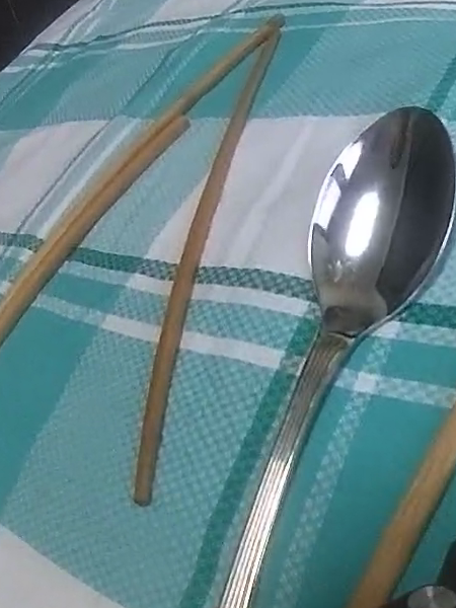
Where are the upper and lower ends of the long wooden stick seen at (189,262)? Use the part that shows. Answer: (276,31) and (141,505)
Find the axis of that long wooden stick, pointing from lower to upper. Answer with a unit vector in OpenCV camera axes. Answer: x=0.16, y=-0.76, z=0.62
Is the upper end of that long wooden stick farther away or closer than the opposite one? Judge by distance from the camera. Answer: farther away
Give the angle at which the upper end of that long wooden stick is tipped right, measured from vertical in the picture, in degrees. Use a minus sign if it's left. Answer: 16
